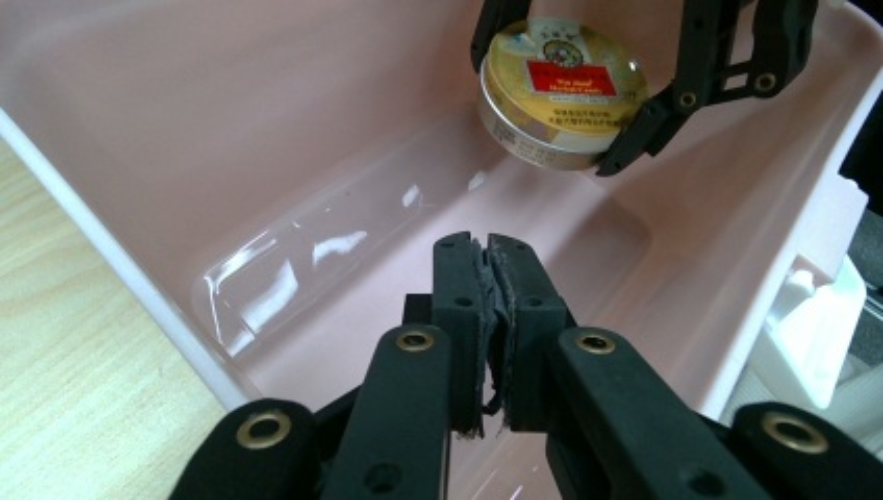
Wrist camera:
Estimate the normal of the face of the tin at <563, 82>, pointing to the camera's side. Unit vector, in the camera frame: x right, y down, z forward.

[0.13, -0.48, -0.87]

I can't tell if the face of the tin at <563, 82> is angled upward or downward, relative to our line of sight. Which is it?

Up

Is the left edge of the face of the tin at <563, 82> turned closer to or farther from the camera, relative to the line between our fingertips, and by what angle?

7 degrees closer

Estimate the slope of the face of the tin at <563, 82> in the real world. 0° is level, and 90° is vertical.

3 degrees

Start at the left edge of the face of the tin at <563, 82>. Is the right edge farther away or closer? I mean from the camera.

Farther away

